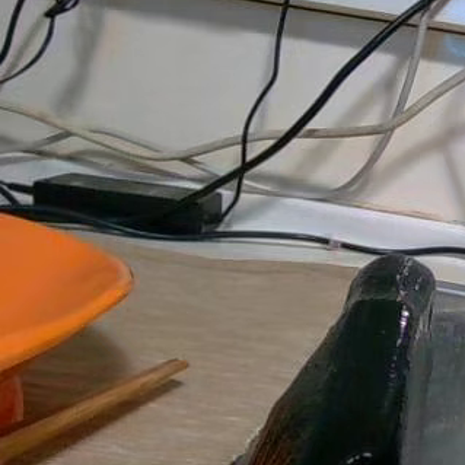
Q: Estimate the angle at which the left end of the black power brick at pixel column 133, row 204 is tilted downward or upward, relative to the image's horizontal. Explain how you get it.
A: Ends: left column 34, row 183; right column 219, row 222
Result: up by 12°
